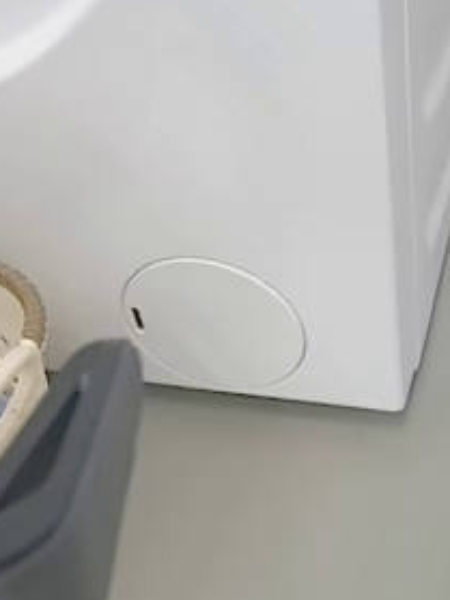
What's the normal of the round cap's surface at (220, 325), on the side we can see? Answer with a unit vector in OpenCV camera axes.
(-0.30, 0.69, -0.66)
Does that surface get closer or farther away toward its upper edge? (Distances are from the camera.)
closer
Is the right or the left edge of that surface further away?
left
